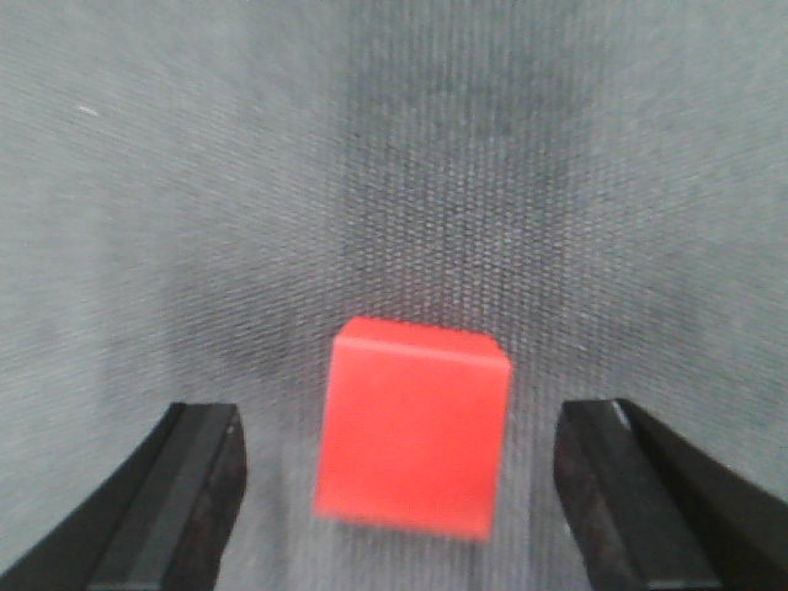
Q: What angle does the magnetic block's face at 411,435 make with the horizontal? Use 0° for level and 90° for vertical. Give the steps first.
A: Normal (right, down, forward): [-0.05, 0.01, -1.00]
Up: [-0.02, 0.07, -1.00]
Result: 4 degrees
